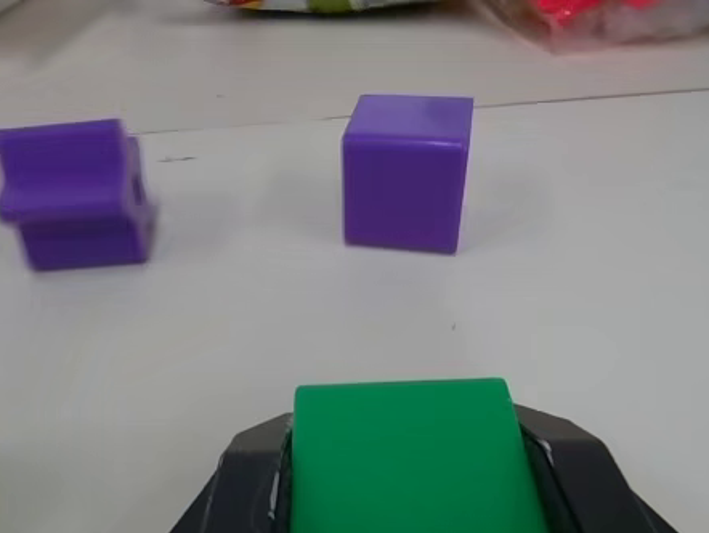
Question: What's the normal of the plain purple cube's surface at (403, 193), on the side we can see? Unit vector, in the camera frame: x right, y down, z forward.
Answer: x=-0.11, y=0.54, z=-0.83

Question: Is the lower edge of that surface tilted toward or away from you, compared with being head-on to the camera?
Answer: Away from me

